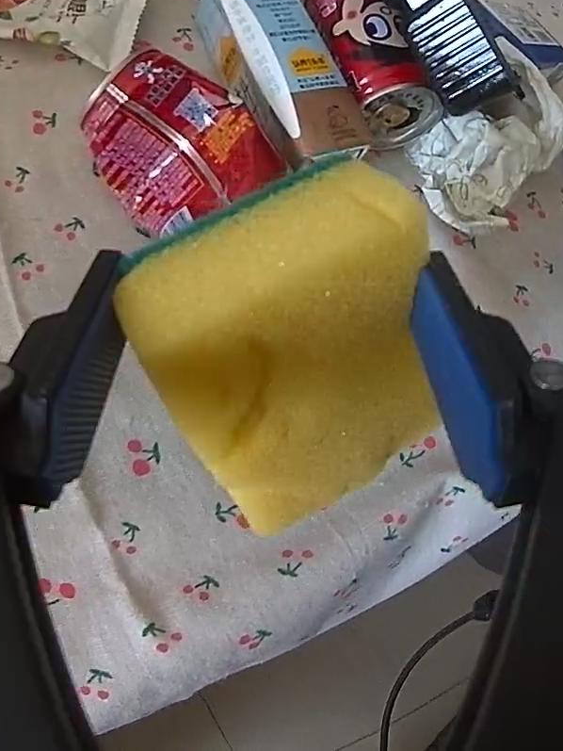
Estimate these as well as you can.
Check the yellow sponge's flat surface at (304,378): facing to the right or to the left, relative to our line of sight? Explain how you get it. Normal (right, down, forward): [0.33, 0.62, -0.71]
Result: To the right
